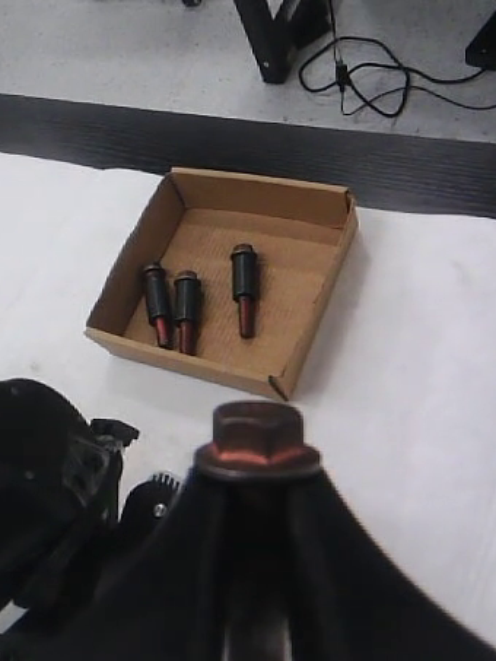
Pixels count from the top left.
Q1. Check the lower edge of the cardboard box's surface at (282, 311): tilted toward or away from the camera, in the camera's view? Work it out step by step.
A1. Normal (right, down, forward): x=-0.29, y=-0.47, z=-0.84
Result: toward the camera

